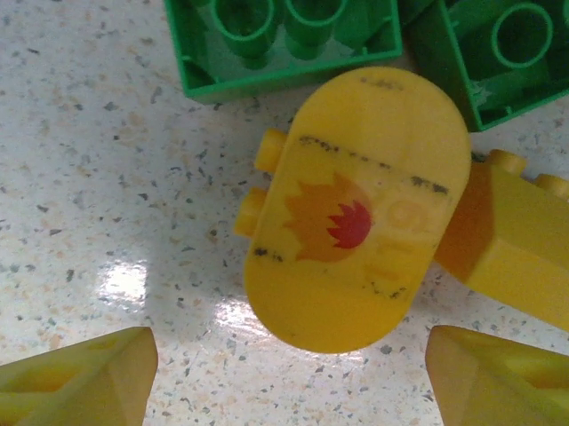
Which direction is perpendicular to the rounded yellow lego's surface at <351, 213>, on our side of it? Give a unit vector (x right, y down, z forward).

[0.01, 0.20, -0.98]

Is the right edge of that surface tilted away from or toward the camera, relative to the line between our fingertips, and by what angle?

Away by 1 degree

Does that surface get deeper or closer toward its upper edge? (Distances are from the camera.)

Closer

